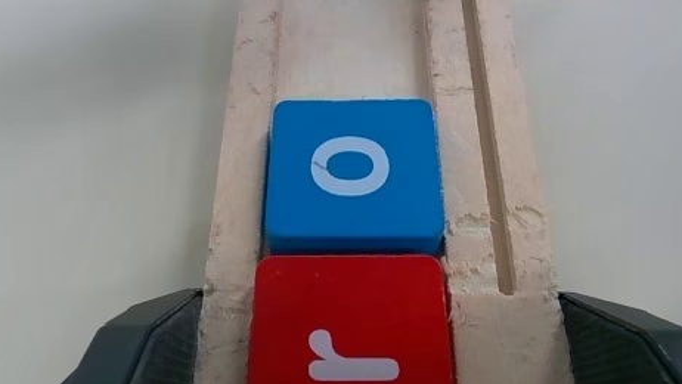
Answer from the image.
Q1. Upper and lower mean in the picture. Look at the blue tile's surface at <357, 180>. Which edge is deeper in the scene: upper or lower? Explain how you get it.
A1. Normal (right, down, forward): (0.17, -0.59, -0.79)
Result: upper

